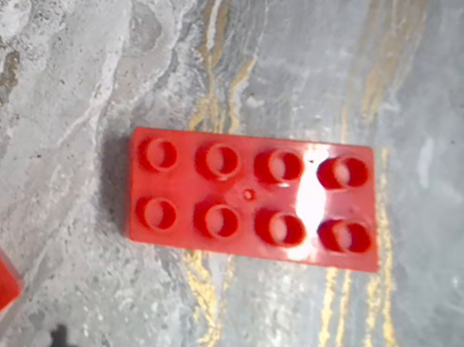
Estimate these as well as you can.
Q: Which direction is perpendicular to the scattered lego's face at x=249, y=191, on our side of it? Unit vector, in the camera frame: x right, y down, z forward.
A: x=0.32, y=-0.07, z=-0.95
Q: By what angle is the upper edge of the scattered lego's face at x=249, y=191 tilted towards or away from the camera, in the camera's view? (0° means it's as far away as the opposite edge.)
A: 3° away
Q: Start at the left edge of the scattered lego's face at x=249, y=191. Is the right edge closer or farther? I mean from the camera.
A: farther
